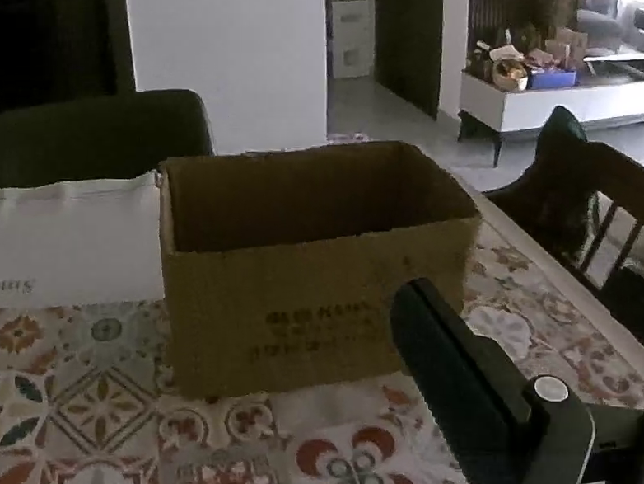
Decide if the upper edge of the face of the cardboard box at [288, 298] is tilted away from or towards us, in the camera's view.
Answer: Towards us
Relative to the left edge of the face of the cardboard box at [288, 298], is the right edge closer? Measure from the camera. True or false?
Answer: False
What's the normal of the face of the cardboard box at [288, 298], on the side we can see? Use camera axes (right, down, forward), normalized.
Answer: x=0.25, y=0.57, z=-0.79
